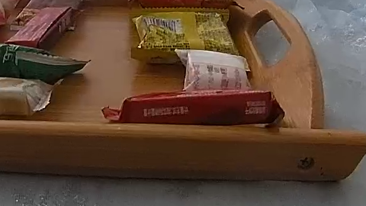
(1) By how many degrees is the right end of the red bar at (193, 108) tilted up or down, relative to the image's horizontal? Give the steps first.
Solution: Ends: right (284, 108); left (102, 109)
Result: 0 degrees
